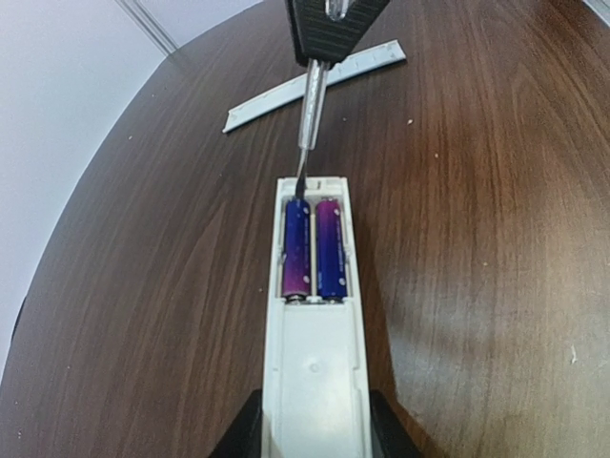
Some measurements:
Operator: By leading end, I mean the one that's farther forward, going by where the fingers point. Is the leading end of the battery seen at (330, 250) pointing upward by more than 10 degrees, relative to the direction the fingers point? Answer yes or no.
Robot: Yes
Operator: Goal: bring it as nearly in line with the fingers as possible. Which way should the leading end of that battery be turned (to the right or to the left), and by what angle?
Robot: Turn it 2 degrees to the right
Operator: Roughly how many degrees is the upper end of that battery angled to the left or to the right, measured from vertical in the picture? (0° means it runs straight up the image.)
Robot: 4 degrees to the left
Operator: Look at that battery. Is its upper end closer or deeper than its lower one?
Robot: Deeper
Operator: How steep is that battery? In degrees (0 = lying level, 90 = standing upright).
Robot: 5 degrees
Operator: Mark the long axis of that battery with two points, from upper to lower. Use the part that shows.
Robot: (326, 199) and (333, 301)
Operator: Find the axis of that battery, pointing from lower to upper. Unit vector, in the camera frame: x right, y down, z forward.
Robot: (-0.01, -0.76, 0.65)
